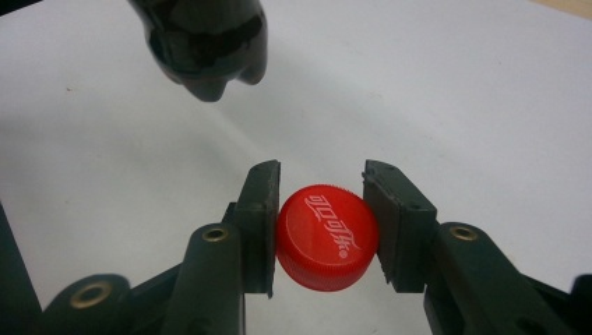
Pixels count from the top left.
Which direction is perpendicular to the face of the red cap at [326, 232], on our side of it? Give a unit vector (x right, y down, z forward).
(0.06, -0.60, -0.79)

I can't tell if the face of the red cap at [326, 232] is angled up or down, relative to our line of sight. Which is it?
Up.

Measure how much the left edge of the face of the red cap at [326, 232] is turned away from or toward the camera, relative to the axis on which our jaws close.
Toward the camera by 3°.

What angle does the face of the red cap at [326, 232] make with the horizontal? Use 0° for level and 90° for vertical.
9°.

